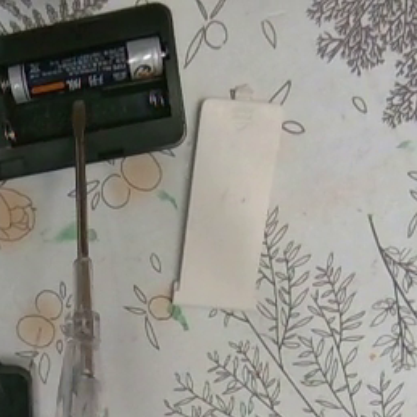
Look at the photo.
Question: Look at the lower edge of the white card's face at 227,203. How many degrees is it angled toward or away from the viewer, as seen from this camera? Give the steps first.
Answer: Normal (right, down, forward): (0.11, 0.10, -0.99)
Result: 6 degrees away from the viewer

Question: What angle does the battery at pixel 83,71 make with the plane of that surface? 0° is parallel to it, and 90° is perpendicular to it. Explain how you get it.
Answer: Ends: right 165,54; left 4,87
Axis, left to right (right, down, forward): (0.98, -0.16, 0.13)
Other normal: (0.11, 0.10, -0.99)
Result: 2 degrees

